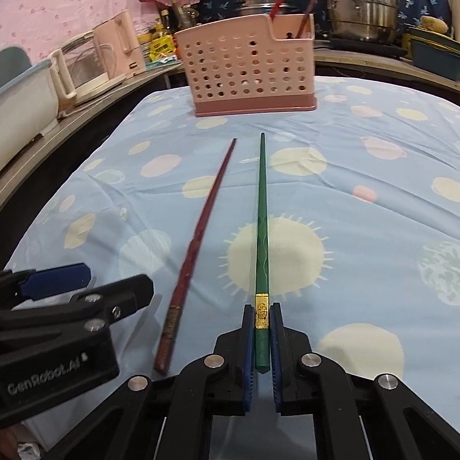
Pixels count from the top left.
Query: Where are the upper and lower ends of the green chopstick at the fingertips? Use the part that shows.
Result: [262, 133] and [261, 373]
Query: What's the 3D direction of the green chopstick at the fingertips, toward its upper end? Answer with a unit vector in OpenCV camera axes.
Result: (0.09, -0.69, 0.72)
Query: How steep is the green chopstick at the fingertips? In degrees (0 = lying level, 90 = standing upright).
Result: 4°
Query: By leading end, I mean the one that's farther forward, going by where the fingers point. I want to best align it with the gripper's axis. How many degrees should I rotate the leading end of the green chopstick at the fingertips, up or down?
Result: turn it down by 34°
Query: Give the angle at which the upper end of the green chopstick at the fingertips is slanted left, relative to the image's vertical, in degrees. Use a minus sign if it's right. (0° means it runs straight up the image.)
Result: 0
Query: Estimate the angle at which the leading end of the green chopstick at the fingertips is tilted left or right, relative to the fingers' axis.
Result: 0°
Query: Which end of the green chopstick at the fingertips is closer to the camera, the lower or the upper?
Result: the lower end
